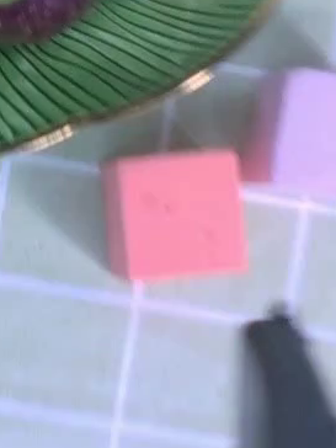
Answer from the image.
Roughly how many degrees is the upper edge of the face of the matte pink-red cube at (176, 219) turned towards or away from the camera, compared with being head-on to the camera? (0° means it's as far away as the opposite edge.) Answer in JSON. {"direction": "towards", "degrees": 7}
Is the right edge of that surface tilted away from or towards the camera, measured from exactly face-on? Away.
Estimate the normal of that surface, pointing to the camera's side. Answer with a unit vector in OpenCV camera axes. (0.21, 0.13, -0.97)
